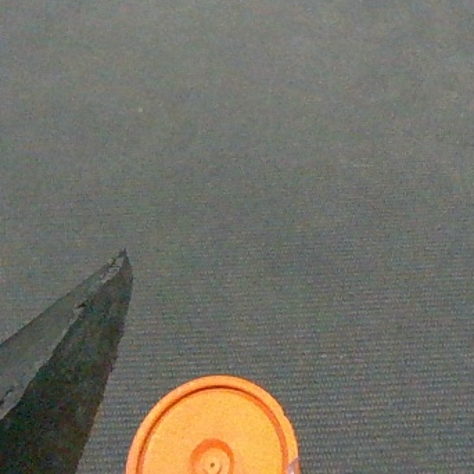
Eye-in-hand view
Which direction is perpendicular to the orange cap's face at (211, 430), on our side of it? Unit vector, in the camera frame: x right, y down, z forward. x=-0.08, y=-0.58, z=-0.81
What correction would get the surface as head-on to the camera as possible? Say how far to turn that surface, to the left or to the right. Turn it right by 7 degrees.
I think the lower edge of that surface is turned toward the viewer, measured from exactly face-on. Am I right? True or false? True.
